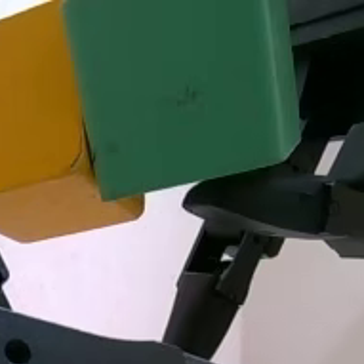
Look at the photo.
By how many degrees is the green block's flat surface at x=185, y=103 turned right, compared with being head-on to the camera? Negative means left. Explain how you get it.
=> Normal (right, down, forward): [-0.18, 0.21, -0.96]
Result: -10
